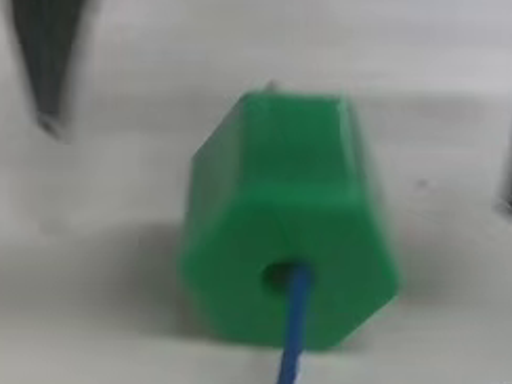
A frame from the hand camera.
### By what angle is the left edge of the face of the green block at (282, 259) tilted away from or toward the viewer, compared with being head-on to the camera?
0 degrees

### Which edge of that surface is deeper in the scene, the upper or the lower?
lower

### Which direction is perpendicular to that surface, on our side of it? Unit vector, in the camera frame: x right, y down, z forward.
[-0.02, 0.53, -0.85]

